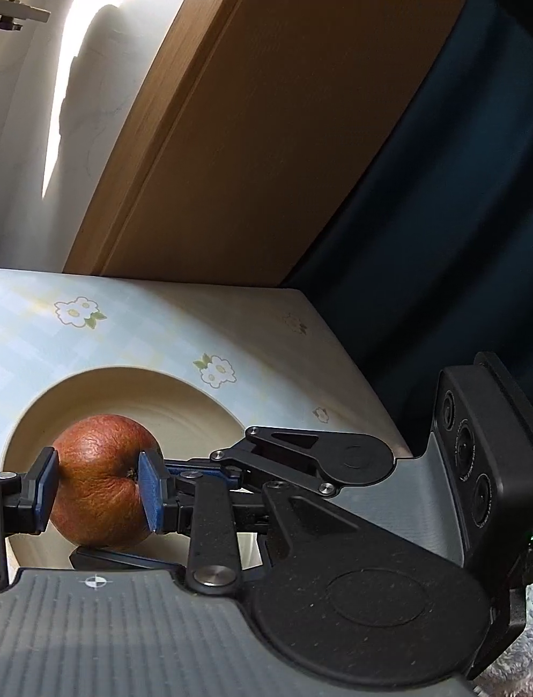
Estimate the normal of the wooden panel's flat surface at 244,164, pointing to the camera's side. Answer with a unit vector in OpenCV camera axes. x=0.52, y=0.76, z=-0.39
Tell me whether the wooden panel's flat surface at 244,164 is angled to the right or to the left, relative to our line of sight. right
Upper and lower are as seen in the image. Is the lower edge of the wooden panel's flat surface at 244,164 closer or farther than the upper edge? farther
